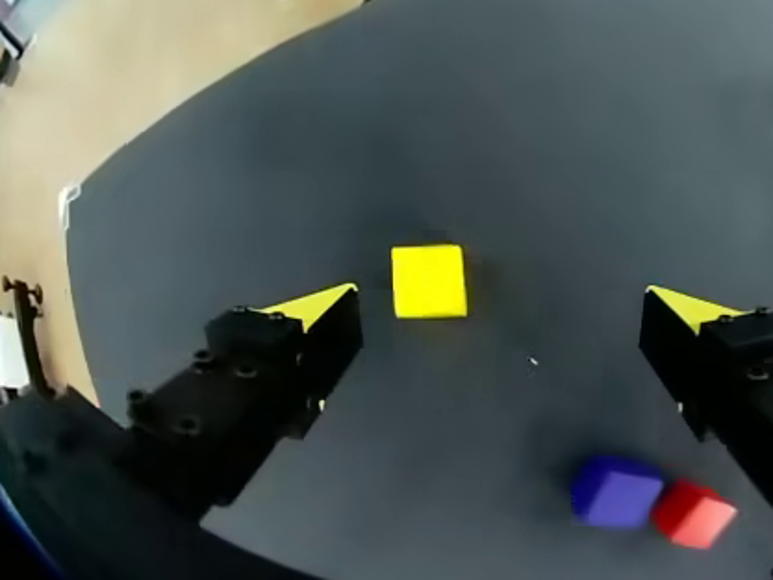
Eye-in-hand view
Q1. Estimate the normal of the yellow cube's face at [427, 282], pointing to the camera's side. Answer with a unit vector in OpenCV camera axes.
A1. [-0.21, -0.03, -0.98]

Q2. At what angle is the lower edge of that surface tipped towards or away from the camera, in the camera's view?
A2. 2 degrees towards

